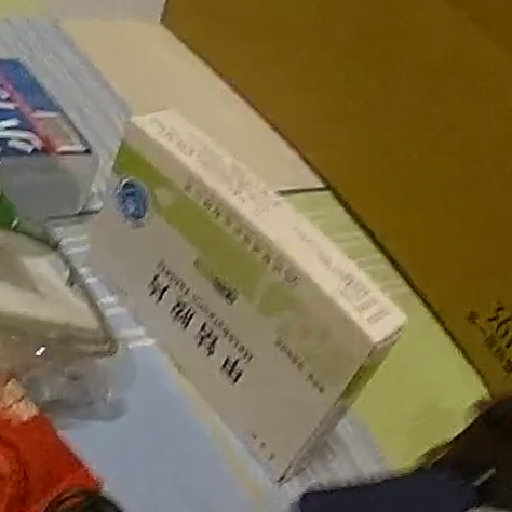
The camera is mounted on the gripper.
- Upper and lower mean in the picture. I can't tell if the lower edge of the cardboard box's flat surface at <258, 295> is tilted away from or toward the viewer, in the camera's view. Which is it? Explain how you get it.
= Normal (right, down, forward): x=-0.60, y=0.19, z=-0.77
Result: Away from the viewer
